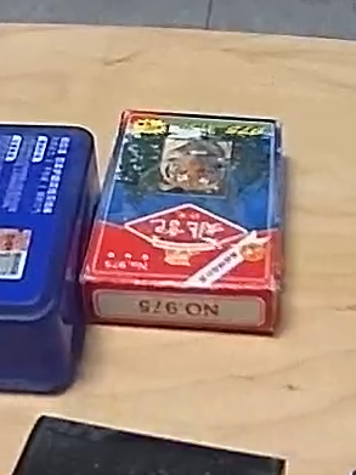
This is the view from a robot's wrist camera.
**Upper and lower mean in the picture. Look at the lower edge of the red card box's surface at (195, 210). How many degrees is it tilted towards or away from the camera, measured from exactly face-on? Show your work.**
Normal (right, down, forward): (-0.02, -0.73, -0.68)
Result: Towards by 49°

